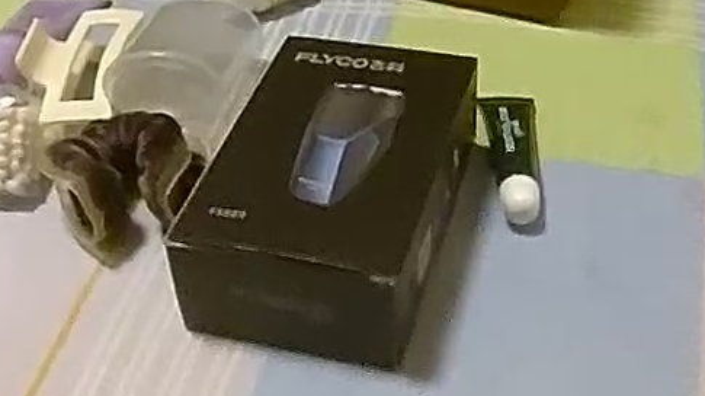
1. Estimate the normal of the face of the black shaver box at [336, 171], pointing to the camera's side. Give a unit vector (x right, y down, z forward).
x=-0.04, y=-0.75, z=-0.66
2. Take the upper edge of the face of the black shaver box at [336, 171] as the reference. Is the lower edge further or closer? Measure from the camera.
closer
